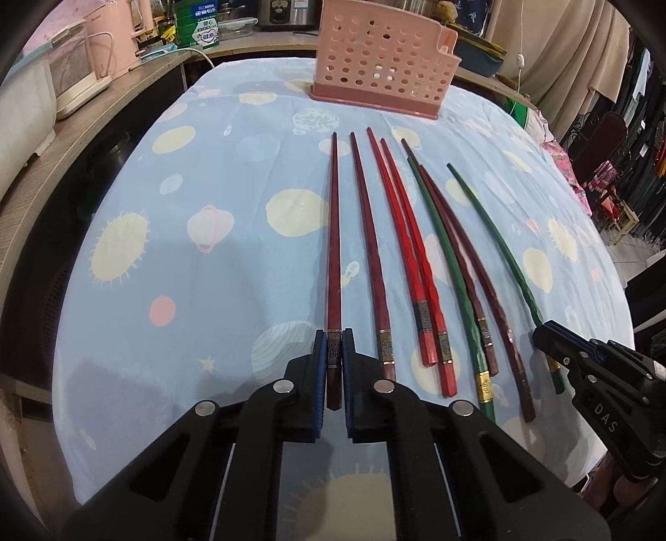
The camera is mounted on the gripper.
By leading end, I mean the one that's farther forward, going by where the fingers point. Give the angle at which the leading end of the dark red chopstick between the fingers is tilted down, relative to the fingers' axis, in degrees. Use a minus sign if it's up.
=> -43
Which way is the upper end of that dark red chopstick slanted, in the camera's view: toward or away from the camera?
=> Away.
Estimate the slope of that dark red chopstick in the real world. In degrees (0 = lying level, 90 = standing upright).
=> 3°.
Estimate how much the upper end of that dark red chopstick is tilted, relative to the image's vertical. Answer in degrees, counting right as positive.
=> 0
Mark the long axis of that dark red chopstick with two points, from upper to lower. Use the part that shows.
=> (334, 132) and (333, 410)
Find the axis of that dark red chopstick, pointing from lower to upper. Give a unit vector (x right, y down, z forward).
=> (0.00, -0.85, 0.53)
